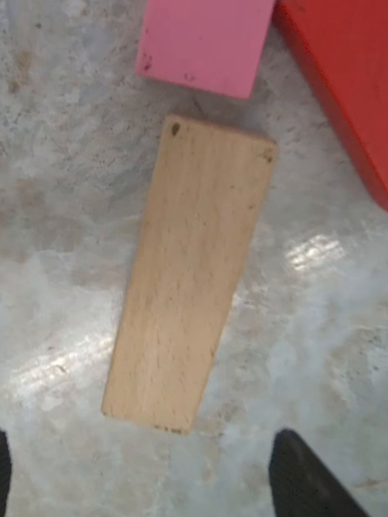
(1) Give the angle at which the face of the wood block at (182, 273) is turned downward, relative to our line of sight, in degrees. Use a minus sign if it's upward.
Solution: 24
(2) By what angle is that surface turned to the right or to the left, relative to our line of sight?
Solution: 2° to the left
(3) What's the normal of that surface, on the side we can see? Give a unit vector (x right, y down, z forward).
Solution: x=-0.01, y=0.38, z=-0.92
